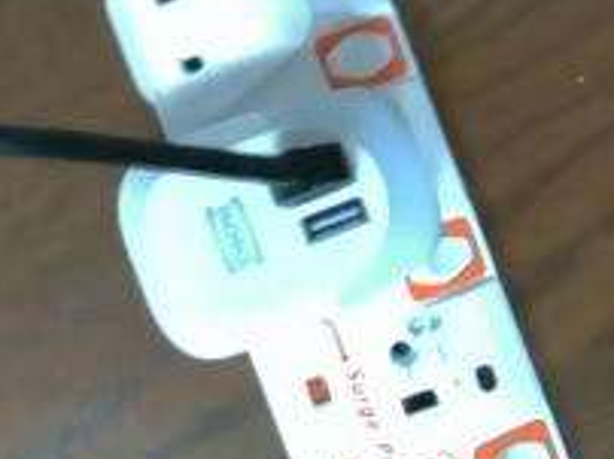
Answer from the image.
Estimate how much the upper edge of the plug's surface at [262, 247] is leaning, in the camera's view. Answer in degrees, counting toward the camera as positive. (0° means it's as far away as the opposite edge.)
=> -1
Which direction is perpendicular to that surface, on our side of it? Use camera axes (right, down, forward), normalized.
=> [0.02, -0.03, -1.00]
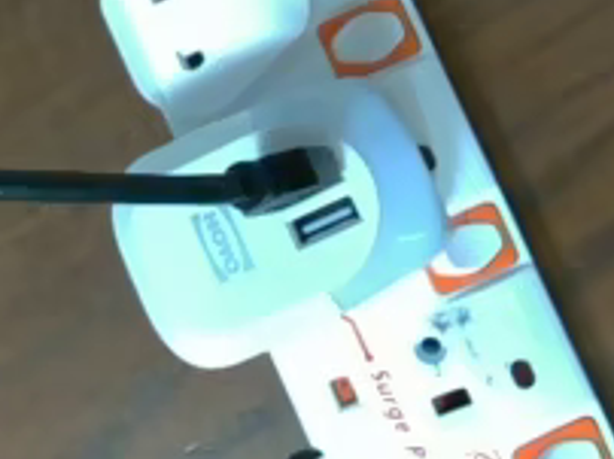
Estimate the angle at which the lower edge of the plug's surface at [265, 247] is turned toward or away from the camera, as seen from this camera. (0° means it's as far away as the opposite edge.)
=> Away by 3°.
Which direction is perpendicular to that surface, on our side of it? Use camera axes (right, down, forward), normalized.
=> [-0.14, 0.03, -0.99]
